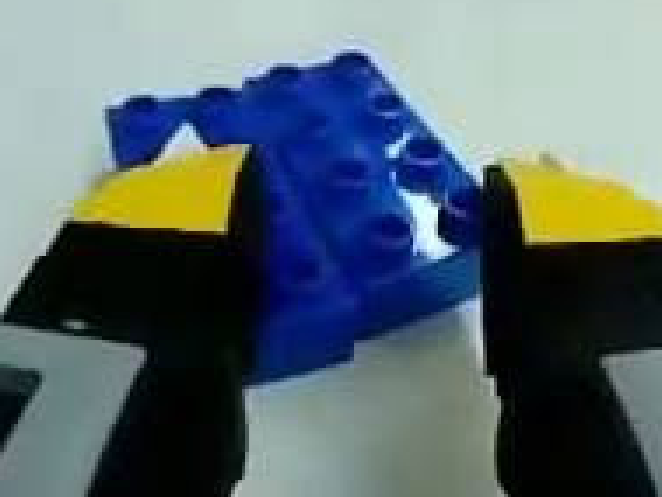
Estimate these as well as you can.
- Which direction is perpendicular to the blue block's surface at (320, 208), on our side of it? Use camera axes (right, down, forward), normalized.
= [0.02, -0.61, -0.80]
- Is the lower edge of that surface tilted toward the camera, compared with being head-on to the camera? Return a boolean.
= true
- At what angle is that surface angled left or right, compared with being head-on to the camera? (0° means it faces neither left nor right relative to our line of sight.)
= right by 1°
